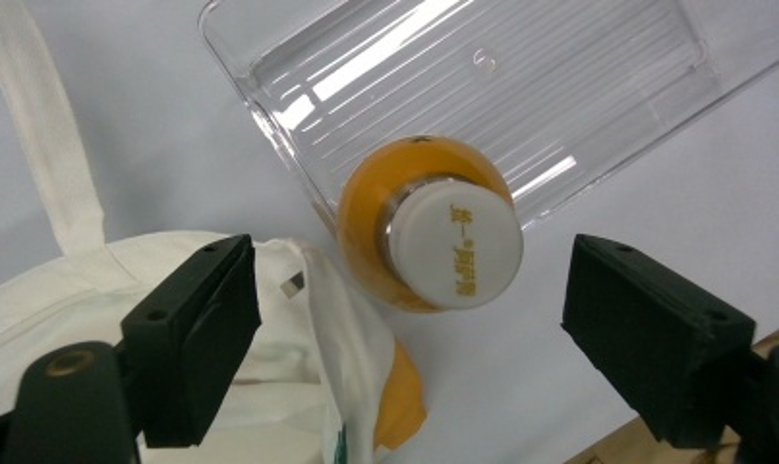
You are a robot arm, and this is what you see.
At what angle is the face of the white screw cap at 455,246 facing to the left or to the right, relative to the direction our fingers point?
To the right by 1°.
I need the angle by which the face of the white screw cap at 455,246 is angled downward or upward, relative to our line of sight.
Downward by 7°.
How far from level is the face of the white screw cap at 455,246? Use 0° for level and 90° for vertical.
4°.
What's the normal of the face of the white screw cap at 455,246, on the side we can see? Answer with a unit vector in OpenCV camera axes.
(0.06, 0.09, -0.99)
